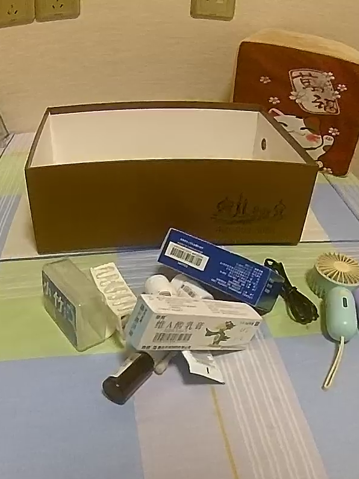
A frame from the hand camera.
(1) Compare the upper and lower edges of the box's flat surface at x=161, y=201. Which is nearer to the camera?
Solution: upper
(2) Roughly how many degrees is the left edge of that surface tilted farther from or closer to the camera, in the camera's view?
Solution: closer by 7°
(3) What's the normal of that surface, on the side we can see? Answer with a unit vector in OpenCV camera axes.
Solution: x=0.14, y=0.57, z=-0.81
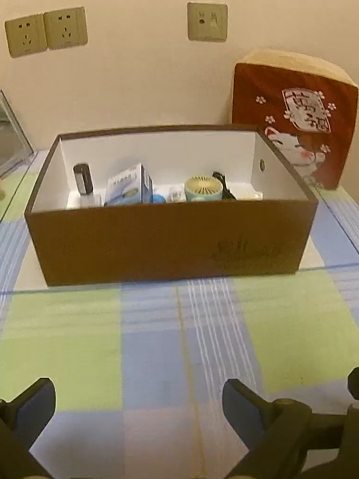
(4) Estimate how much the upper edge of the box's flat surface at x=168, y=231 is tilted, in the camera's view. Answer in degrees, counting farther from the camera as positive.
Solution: -39
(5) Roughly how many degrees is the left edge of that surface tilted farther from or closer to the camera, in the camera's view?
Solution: closer by 7°
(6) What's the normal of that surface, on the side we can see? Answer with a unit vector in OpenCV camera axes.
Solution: x=0.11, y=0.64, z=-0.76
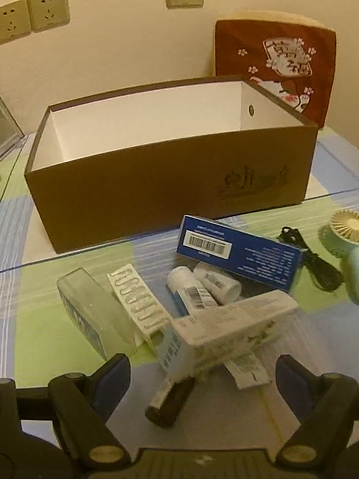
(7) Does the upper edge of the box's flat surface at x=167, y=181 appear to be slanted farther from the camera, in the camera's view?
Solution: no
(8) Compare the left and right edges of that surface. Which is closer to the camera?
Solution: left
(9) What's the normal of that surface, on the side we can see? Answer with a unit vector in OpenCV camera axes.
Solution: x=0.23, y=0.66, z=-0.71
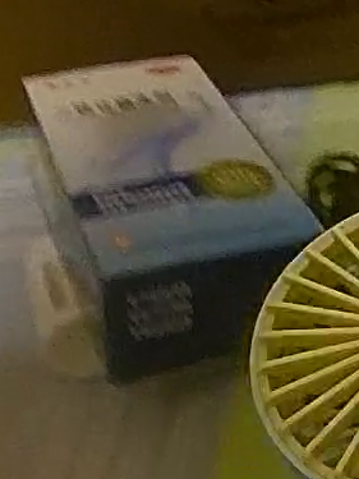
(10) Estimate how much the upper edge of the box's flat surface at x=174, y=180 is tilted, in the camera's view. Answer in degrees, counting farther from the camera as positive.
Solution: 58
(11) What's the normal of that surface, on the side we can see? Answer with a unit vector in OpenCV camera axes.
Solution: x=0.01, y=-0.81, z=-0.59
